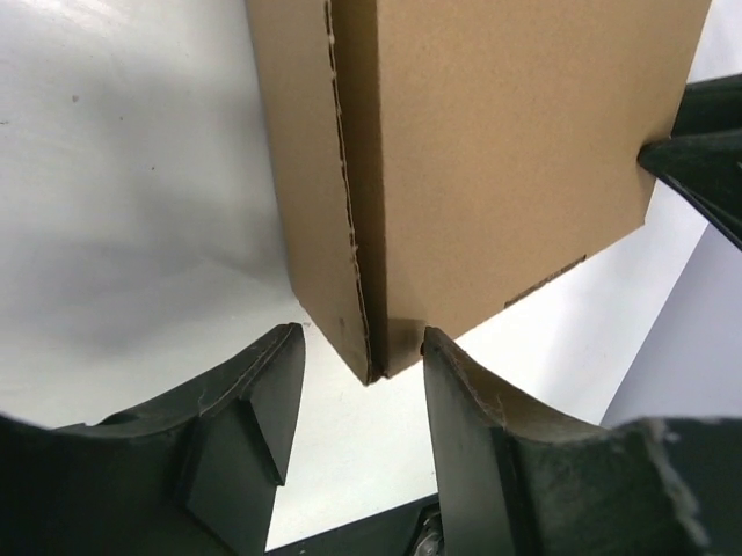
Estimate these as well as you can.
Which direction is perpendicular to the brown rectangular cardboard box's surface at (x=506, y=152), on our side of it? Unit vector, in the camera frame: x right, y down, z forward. (0.62, 0.39, -0.68)
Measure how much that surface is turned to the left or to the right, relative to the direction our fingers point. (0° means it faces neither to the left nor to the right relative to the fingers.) 42 degrees to the right
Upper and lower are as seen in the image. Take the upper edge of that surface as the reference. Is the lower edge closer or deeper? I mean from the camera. deeper
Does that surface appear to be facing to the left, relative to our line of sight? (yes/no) no
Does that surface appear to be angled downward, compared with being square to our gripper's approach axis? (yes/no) no
